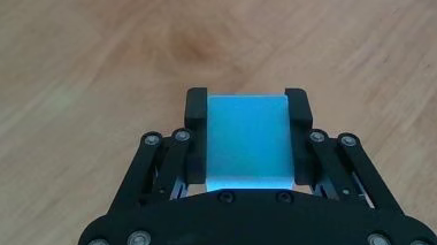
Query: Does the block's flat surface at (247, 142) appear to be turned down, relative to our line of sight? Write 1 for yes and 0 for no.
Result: 0
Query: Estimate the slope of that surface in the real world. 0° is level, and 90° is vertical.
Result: 7 degrees.
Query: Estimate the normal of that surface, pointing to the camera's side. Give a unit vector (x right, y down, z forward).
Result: (-0.04, -0.46, -0.89)
